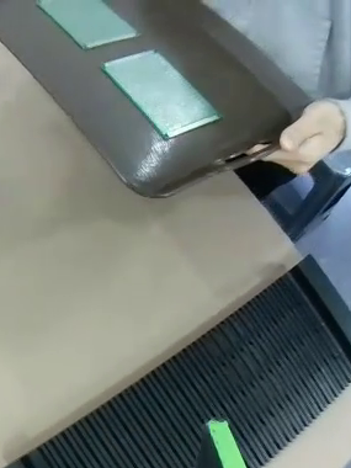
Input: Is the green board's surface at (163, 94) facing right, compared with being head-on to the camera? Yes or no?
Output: yes
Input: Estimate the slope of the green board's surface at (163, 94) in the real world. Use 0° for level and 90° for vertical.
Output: 2 deg
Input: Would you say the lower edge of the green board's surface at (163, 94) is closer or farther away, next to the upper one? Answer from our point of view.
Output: closer
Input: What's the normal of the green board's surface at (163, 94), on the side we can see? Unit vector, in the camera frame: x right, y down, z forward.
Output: [0.28, -0.44, -0.85]
